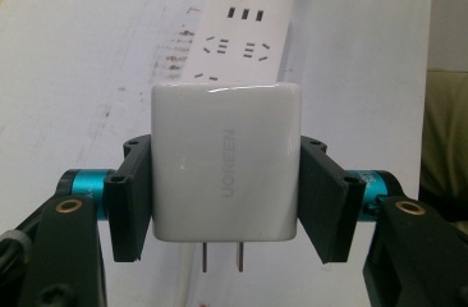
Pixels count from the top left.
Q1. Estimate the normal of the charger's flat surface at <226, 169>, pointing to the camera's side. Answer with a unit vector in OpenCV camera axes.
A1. x=0.11, y=0.08, z=-0.99

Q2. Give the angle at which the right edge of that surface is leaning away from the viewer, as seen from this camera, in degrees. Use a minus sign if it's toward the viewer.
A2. 5

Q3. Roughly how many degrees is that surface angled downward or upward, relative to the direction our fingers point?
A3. up by 13 deg

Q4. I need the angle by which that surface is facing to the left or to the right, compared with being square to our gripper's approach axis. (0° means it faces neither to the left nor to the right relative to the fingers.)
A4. left by 1 deg

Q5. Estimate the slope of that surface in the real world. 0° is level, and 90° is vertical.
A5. 23 deg

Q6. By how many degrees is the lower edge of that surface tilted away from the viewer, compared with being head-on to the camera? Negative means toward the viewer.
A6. 8

